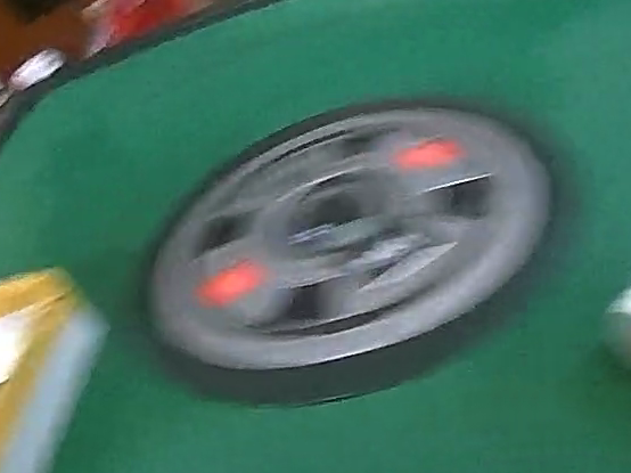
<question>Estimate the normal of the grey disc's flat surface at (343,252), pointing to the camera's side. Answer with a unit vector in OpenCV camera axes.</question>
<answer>[-0.36, -0.75, -0.56]</answer>
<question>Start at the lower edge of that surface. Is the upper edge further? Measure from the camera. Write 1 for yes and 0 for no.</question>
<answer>1</answer>
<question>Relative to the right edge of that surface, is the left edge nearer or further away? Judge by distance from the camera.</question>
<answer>Further away</answer>
